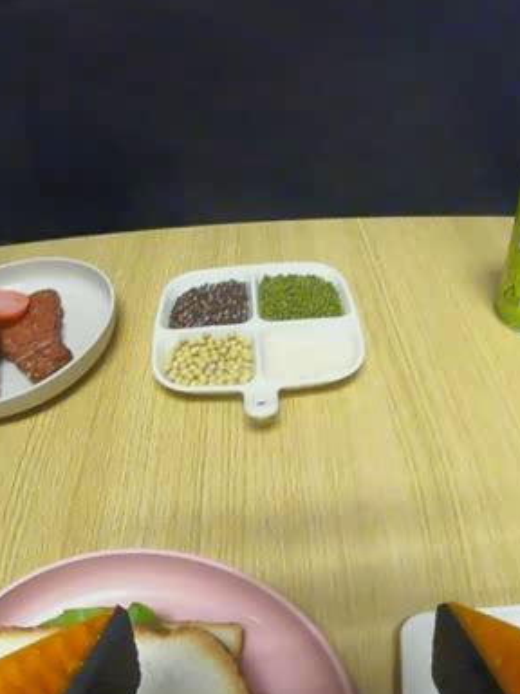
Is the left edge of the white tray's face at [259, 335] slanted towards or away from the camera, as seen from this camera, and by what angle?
4° away from the camera
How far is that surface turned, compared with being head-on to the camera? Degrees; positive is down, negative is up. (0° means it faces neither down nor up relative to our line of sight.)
-50
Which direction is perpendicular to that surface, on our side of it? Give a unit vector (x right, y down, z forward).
(-0.05, -0.75, -0.65)
